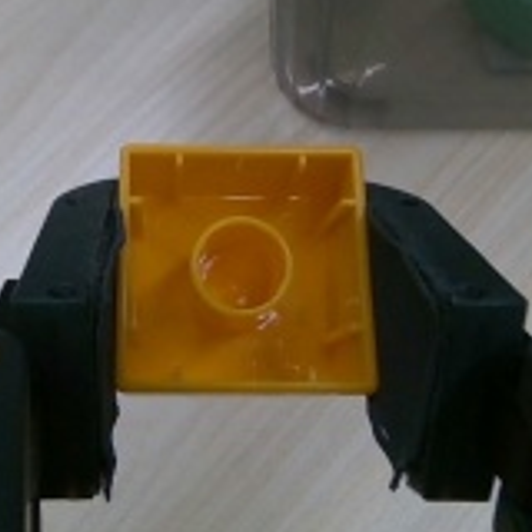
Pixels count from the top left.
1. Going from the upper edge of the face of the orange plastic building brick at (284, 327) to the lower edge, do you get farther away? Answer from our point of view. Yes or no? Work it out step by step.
Normal (right, down, forward): [0.15, -0.39, -0.91]
Result: no
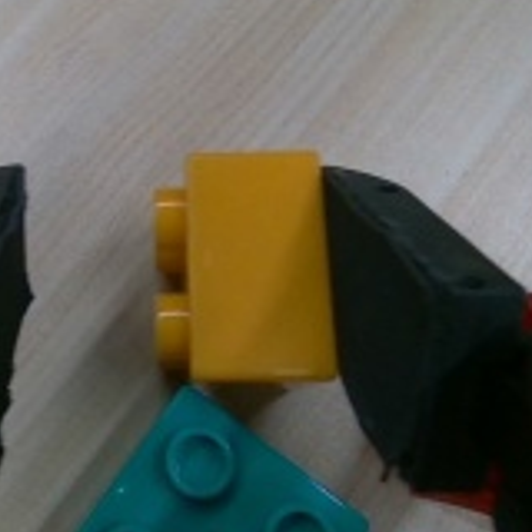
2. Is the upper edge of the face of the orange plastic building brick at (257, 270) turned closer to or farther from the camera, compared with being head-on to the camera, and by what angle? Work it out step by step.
Normal (right, down, forward): [0.22, -0.23, -0.95]
Result: farther from the camera by 13°
